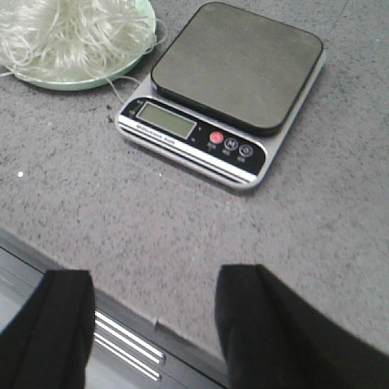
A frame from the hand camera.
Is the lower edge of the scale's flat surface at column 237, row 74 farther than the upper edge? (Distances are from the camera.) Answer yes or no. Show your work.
Normal (right, down, forward): (0.10, -0.47, -0.88)
Result: no

